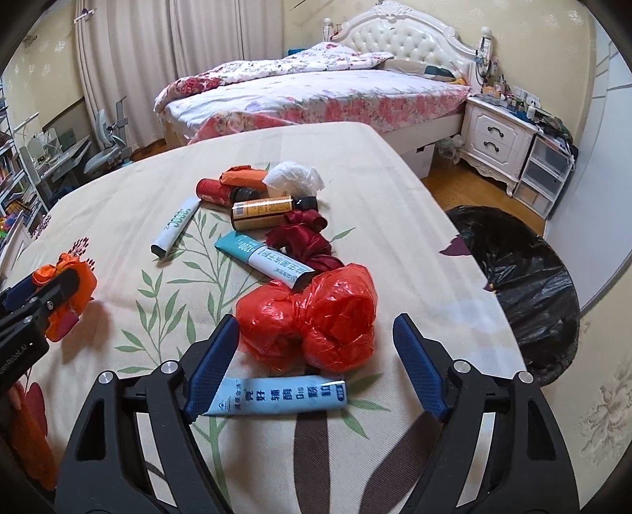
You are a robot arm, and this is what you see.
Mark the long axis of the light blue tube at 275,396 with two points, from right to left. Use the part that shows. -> 346,389 and 204,395
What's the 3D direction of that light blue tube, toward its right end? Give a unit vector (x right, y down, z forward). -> (0.98, -0.18, -0.07)
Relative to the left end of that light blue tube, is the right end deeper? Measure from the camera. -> No
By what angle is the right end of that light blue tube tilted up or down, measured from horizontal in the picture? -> 2° up
